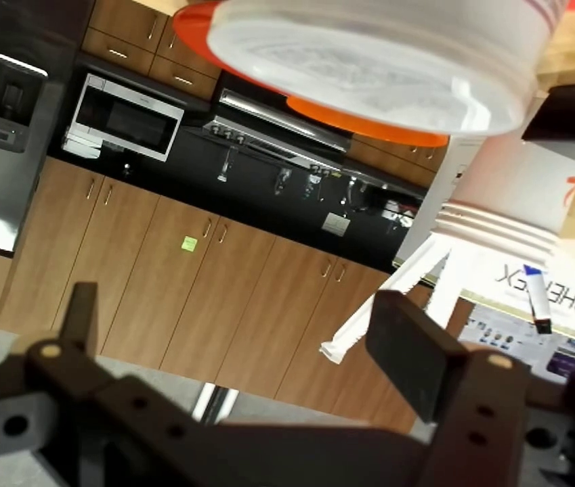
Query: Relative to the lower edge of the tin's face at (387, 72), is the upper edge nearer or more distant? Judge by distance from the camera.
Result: nearer
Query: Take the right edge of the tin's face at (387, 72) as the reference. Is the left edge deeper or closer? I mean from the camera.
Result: deeper
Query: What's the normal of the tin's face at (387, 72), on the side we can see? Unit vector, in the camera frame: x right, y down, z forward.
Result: [-0.40, 0.91, 0.08]
